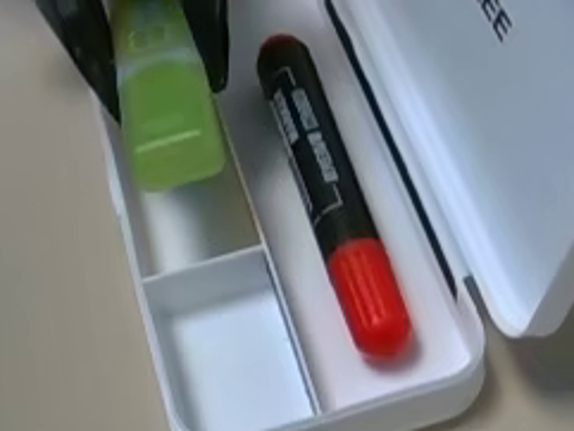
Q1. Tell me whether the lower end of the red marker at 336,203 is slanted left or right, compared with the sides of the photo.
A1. right

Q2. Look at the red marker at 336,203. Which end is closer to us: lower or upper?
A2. lower

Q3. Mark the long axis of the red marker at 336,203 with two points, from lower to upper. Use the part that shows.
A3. 389,357 and 277,35

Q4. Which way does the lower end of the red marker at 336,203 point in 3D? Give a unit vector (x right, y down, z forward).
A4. [0.22, 0.70, -0.68]

